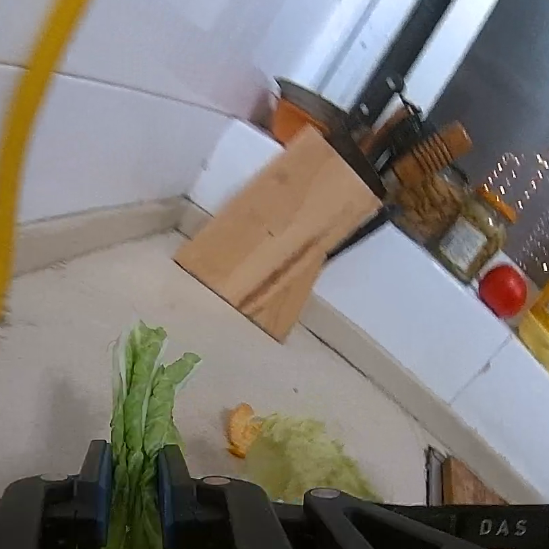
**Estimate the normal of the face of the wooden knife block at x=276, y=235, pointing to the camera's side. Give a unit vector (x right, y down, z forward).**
x=-0.20, y=0.22, z=-0.96

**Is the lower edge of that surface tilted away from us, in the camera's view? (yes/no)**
Yes

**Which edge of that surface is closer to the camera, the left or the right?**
Right

